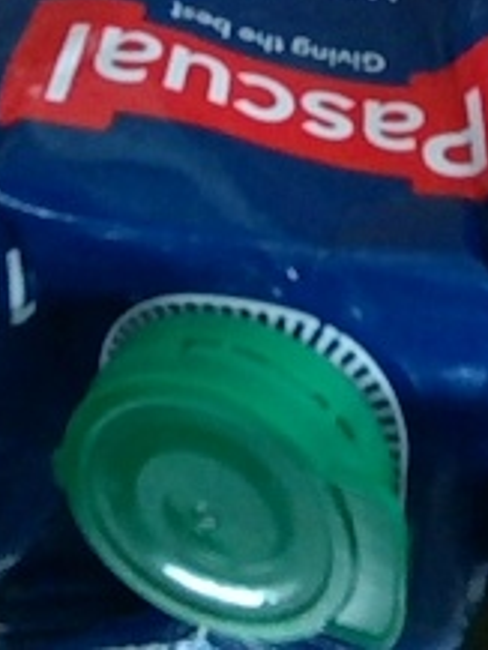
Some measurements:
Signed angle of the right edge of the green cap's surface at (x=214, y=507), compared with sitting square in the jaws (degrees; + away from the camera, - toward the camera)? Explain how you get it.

Normal (right, down, forward): (-0.20, 0.68, -0.70)
Line between the fingertips: (1.00, 0.00, -0.08)
Result: -8

